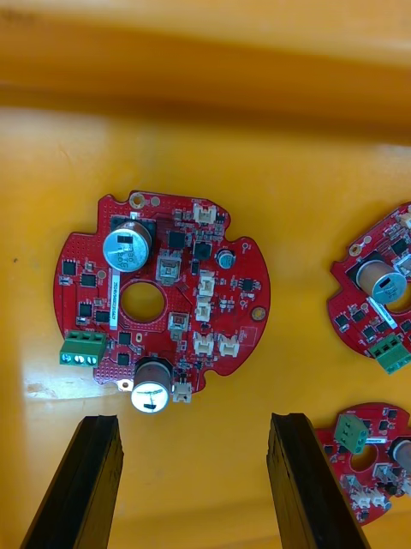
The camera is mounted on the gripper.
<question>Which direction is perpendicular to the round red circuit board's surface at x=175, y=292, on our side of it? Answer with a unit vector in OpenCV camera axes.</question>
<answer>x=0.06, y=0.34, z=-0.94</answer>
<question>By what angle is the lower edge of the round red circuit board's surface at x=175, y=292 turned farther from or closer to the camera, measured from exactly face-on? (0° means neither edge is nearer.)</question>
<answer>farther from the camera by 23°</answer>
